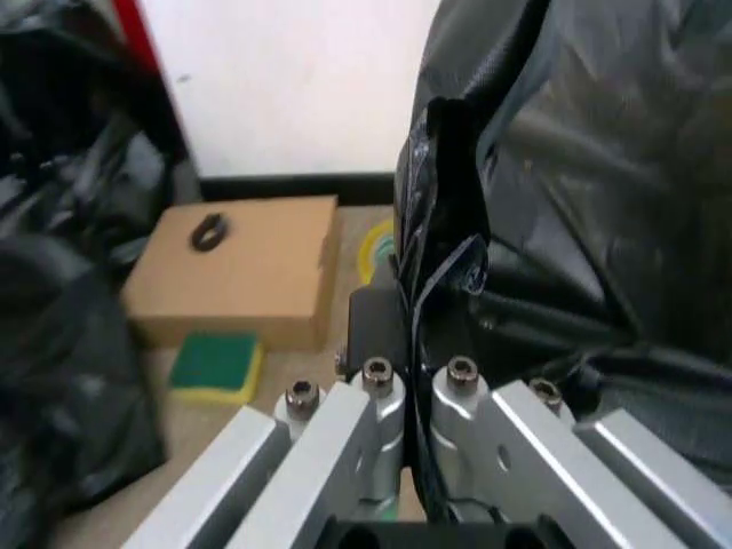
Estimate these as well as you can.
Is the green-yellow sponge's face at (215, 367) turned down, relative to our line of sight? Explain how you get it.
Normal (right, down, forward): (-0.10, -0.65, -0.76)
Result: no

